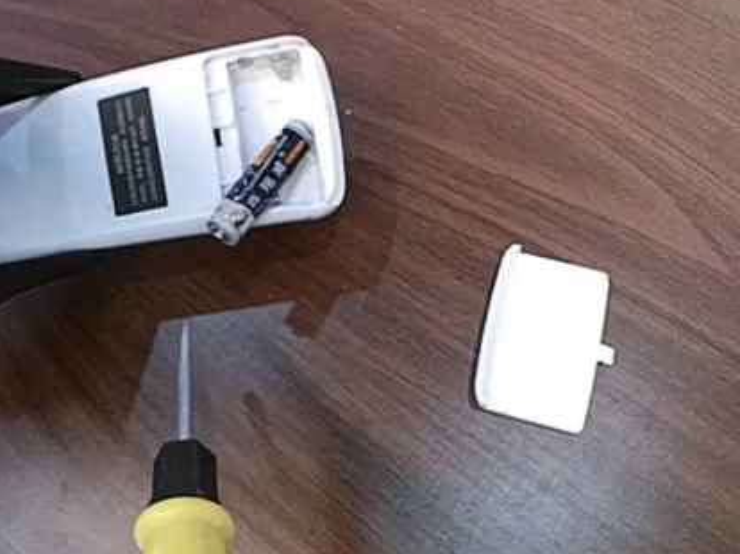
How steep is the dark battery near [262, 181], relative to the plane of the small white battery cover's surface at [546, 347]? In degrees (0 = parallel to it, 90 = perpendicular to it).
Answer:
3 deg
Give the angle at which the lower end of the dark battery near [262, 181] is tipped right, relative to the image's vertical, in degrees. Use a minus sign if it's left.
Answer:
-39
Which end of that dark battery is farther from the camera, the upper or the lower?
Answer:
upper
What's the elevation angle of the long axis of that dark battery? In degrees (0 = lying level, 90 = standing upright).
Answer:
4 deg
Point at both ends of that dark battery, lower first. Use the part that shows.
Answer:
[216, 237] and [307, 125]
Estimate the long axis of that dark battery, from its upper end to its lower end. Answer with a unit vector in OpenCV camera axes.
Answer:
(-0.60, 0.77, -0.20)
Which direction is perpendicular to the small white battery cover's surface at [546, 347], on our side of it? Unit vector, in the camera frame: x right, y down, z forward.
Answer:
(-0.06, -0.36, -0.93)
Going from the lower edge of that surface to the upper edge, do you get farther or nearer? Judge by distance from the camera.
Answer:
farther
